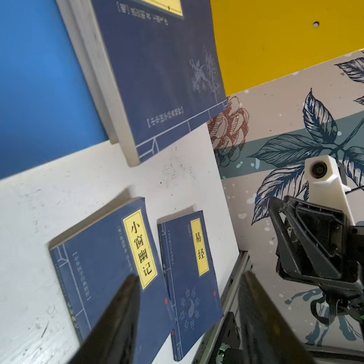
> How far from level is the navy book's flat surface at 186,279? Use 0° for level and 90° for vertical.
6°
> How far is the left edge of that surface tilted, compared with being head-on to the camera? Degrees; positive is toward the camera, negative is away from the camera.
53
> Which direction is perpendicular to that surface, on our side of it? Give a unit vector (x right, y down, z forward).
(0.79, -0.16, -0.59)
